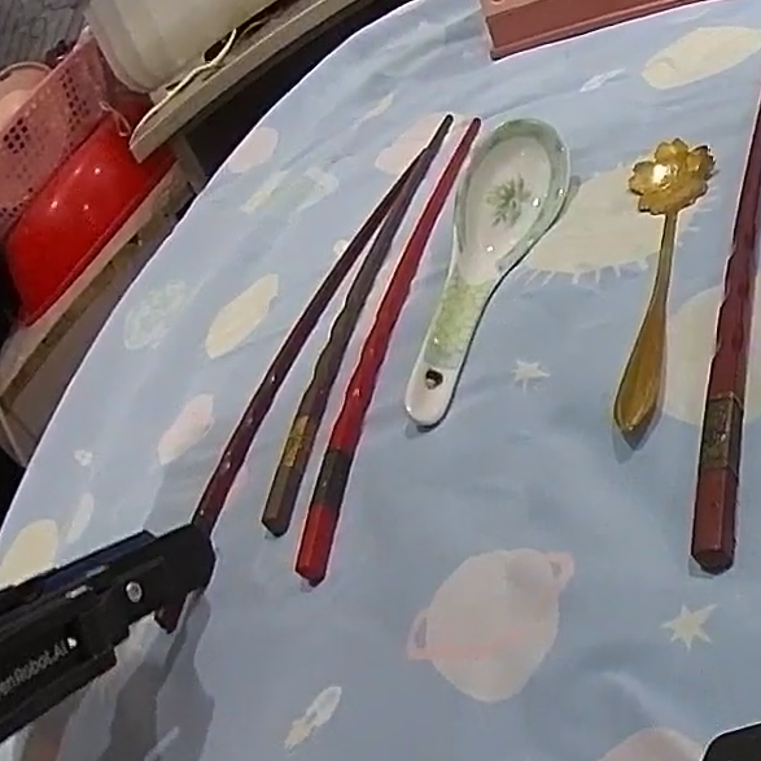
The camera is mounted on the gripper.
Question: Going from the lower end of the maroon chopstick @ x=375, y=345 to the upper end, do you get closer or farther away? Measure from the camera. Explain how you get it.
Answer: Ends: upper x=478, y=120; lower x=307, y=582
Axis, lower to upper (right, down, forward): [0.24, -0.69, 0.68]
Result: farther away

